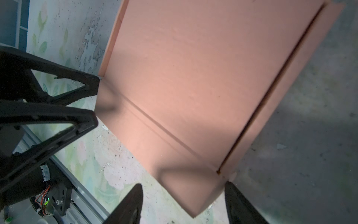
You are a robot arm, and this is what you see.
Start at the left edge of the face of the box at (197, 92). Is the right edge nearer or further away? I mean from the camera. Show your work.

Normal (right, down, forward): (-0.46, -0.02, -0.89)
Result: Nearer

